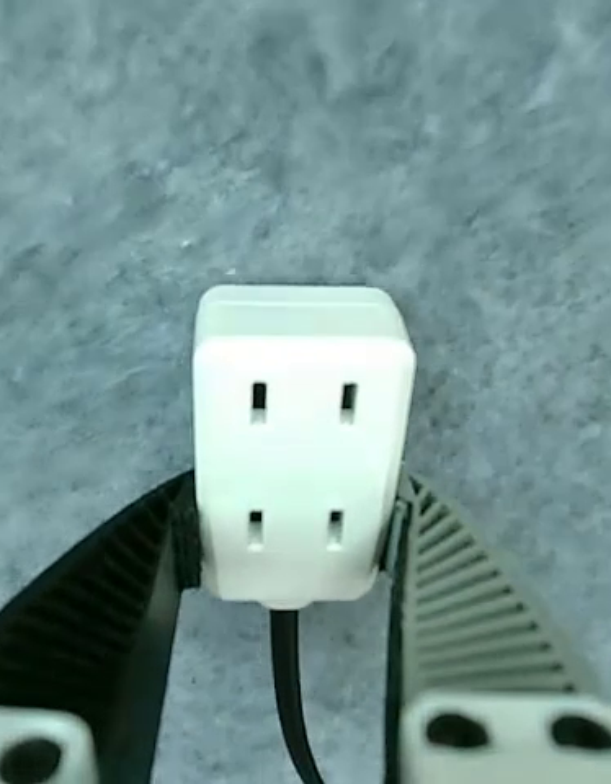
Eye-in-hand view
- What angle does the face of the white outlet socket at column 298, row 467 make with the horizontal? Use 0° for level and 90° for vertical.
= 5°.
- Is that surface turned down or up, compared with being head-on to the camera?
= Down.
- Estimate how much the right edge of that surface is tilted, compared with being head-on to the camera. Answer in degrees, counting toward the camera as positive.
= -2
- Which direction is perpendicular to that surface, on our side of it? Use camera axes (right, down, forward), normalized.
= [0.03, 0.54, -0.84]
